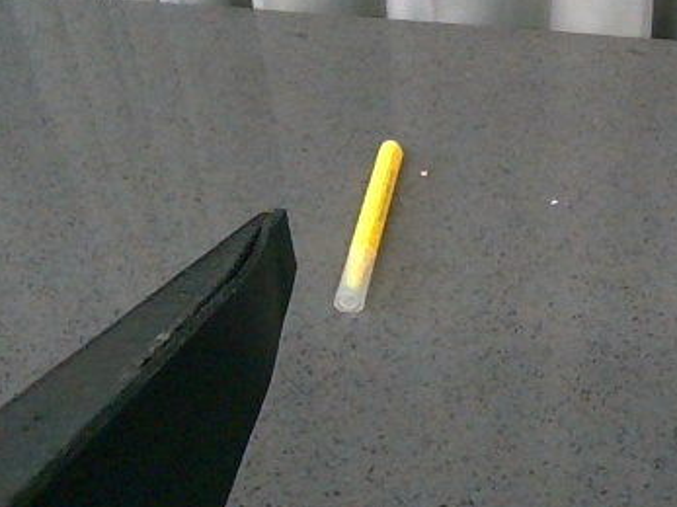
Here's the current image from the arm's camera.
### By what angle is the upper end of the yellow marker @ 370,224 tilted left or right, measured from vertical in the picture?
right by 15 degrees

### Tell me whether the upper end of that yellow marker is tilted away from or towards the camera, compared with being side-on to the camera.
away

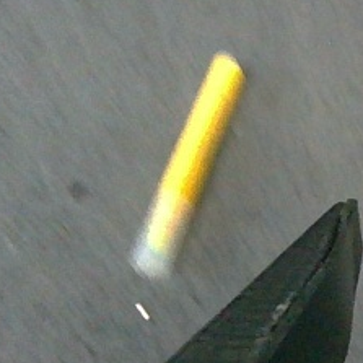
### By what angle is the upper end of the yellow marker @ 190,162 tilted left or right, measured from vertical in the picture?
right by 22 degrees

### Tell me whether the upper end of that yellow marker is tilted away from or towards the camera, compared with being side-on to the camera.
away

